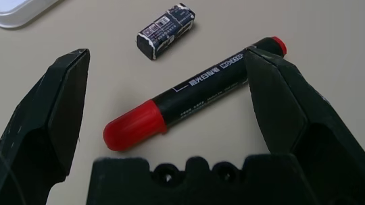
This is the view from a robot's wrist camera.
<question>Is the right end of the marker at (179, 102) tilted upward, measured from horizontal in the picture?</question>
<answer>yes</answer>
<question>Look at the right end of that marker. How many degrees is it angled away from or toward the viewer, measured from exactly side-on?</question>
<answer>14 degrees away</answer>
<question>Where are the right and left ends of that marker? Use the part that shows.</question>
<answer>(253, 59) and (106, 143)</answer>
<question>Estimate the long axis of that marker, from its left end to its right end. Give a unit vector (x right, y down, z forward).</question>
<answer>x=0.84, y=-0.49, z=0.23</answer>
